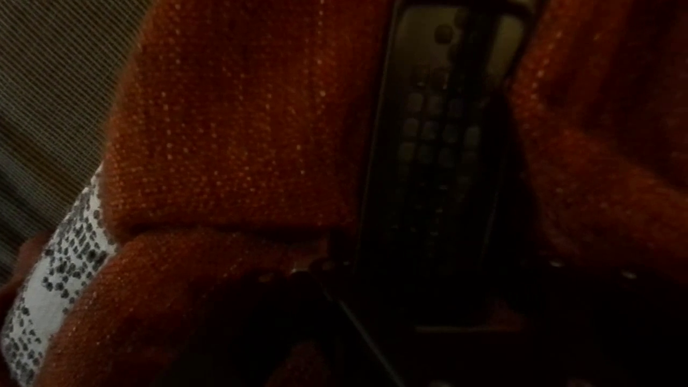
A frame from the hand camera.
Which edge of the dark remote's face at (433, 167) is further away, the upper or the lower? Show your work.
Normal (right, down, forward): [-0.10, 0.22, -0.97]
Result: the lower edge
